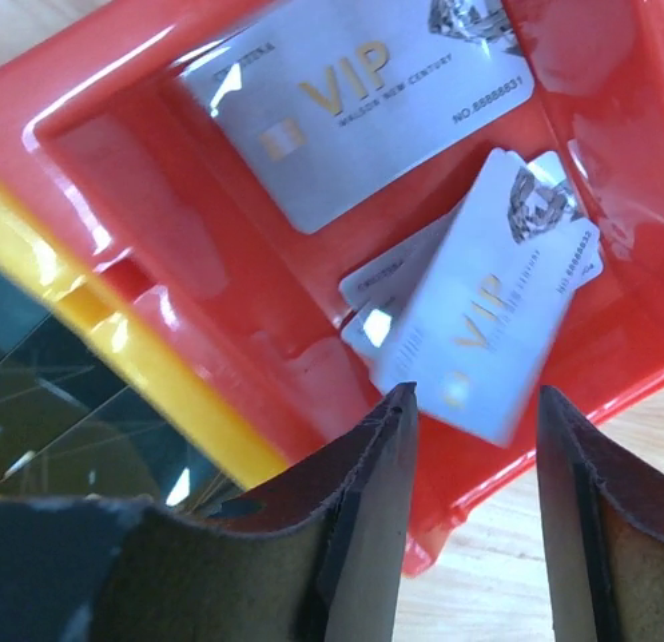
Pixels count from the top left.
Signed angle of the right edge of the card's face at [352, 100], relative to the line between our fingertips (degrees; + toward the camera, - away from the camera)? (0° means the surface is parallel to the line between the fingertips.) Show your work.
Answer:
Normal (right, down, forward): (0.08, 0.46, -0.88)
Line between the fingertips: (0.97, 0.01, -0.24)
Result: -17
